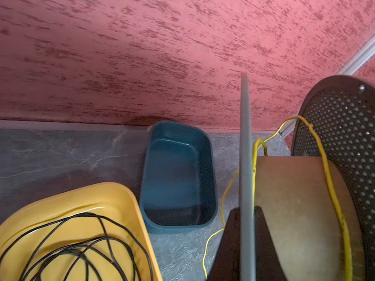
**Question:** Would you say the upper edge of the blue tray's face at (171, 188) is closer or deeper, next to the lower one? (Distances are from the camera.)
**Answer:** Deeper

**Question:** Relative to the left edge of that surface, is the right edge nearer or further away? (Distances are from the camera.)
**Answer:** Further away

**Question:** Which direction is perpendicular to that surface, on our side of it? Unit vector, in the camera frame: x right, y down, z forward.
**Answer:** x=0.39, y=-0.55, z=-0.74

